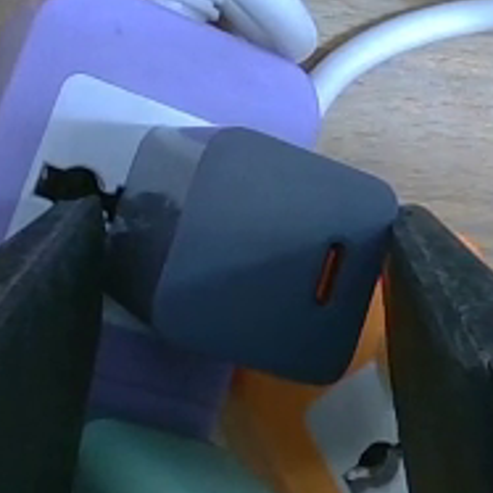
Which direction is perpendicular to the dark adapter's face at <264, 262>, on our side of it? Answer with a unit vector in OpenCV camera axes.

x=0.34, y=0.16, z=-0.93

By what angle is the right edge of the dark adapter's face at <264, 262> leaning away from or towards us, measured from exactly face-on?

away by 21°

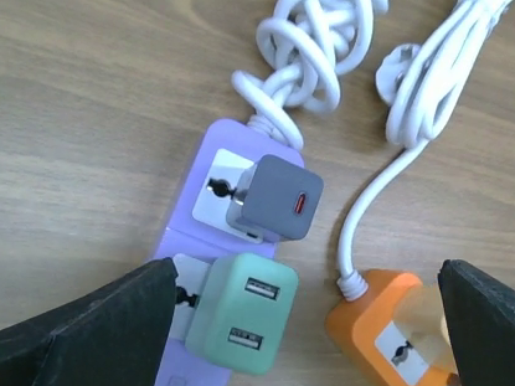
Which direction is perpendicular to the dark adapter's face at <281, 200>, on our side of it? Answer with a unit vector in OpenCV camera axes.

x=0.27, y=-0.11, z=-0.96

